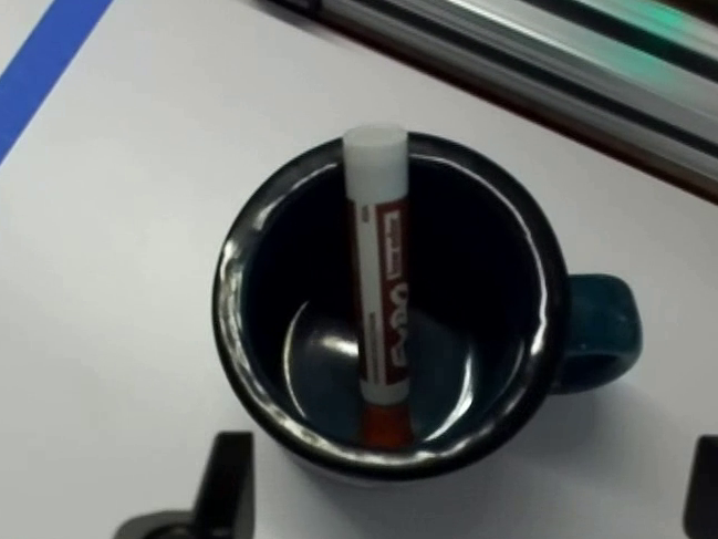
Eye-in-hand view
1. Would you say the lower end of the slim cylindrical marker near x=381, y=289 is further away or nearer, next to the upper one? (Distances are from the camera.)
Further away
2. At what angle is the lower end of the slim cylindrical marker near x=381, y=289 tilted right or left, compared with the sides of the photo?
Right by 1 degree
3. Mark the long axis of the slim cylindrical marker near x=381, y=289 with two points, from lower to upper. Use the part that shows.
x=385, y=448 and x=378, y=124
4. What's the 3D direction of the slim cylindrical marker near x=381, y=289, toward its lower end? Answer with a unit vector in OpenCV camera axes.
x=0.04, y=0.89, z=0.46
